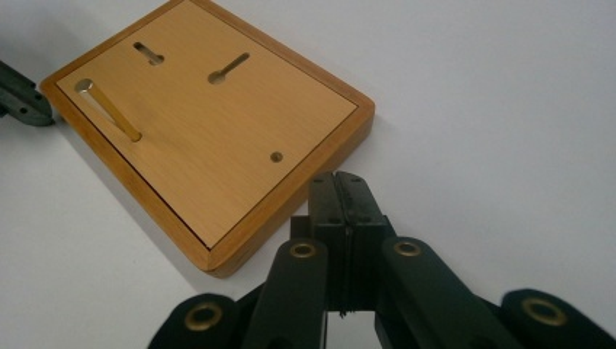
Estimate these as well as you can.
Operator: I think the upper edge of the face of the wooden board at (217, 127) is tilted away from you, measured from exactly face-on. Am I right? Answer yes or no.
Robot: Yes.
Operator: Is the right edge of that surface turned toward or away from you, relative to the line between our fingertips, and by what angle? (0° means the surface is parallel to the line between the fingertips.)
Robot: 4° toward.
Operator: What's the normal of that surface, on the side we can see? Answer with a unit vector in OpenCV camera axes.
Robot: [-0.07, -0.45, -0.89]
